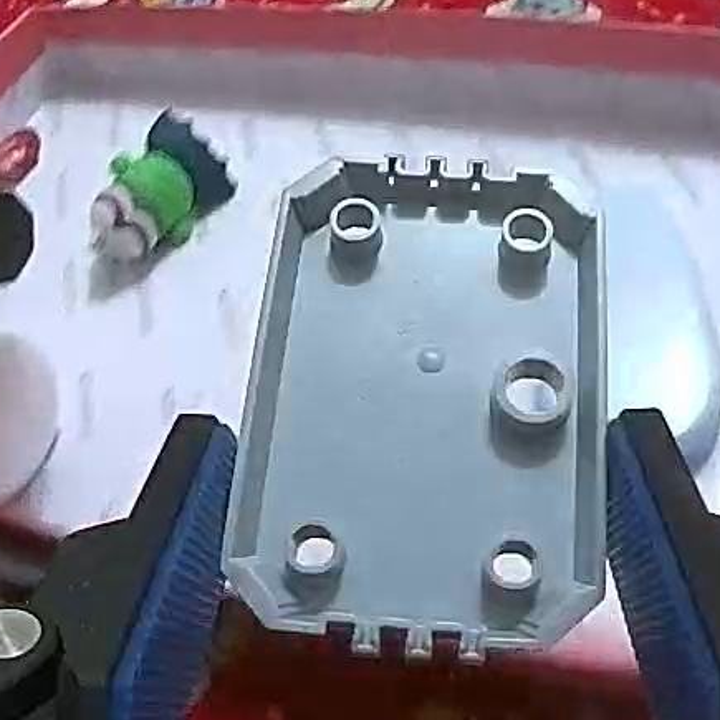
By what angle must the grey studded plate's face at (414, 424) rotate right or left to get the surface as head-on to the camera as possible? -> 0 degrees
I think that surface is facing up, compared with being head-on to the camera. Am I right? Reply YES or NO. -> YES
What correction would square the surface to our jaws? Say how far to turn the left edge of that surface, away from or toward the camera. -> turn it 1 degree away from the camera
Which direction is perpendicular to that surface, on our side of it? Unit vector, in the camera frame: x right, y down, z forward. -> [-0.04, -0.40, -0.92]
